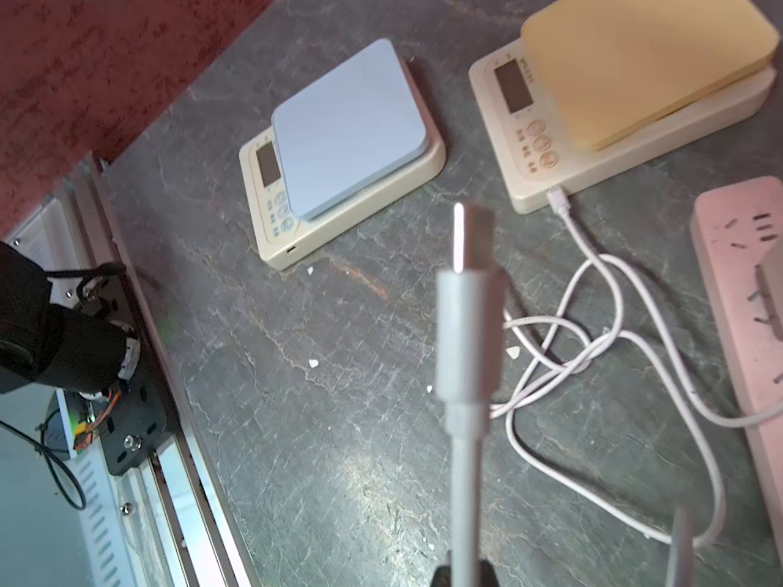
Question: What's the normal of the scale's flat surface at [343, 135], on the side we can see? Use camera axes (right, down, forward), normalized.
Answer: (-0.44, -0.41, -0.80)

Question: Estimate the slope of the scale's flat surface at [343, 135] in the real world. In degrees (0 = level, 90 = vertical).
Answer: 0°.

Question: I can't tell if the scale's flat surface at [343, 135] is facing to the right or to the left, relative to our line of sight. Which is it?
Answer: Left.

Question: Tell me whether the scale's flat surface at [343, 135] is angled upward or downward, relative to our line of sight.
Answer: Up.

